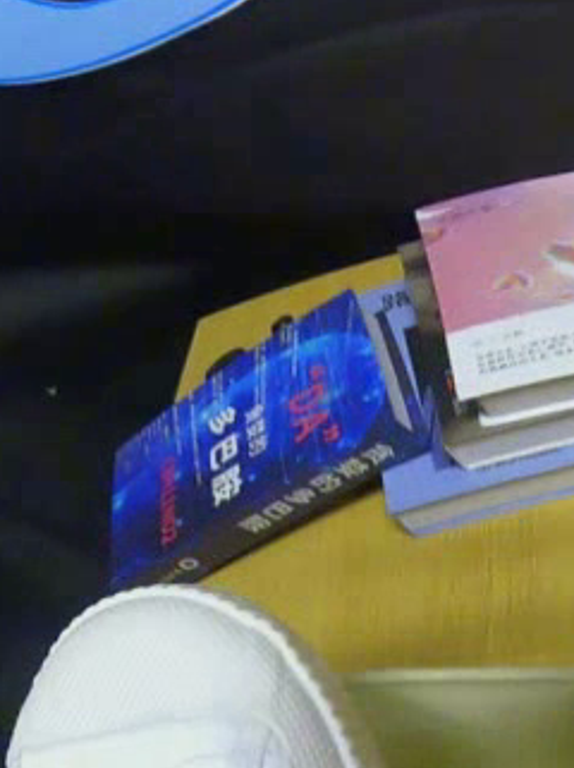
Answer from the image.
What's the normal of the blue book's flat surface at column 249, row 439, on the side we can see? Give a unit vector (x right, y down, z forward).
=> (-0.70, -0.51, -0.50)
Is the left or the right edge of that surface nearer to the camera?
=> right
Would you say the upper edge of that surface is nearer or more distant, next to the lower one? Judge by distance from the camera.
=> more distant
